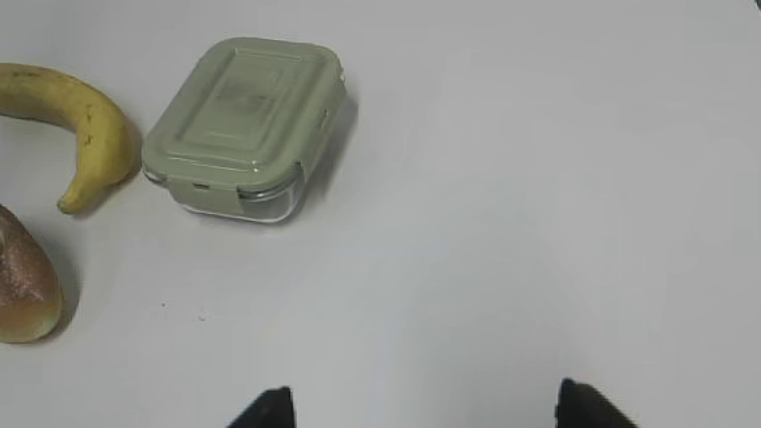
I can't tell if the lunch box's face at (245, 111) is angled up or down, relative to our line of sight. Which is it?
Up.
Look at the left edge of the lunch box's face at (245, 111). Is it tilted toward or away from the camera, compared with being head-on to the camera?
Away from the camera.
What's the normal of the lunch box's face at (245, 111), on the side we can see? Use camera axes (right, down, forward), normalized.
(-0.10, -0.69, -0.72)
